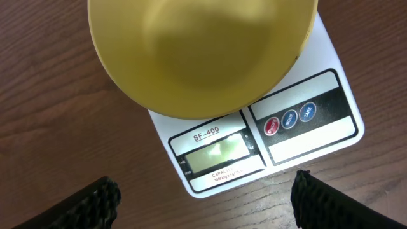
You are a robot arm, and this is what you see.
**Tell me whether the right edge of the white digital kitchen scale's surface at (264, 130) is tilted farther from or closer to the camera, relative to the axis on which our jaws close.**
Closer to the camera

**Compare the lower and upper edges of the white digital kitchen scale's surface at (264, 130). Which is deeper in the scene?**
The lower edge

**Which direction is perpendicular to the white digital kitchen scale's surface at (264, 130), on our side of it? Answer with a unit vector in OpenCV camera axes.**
x=-0.15, y=0.18, z=-0.97

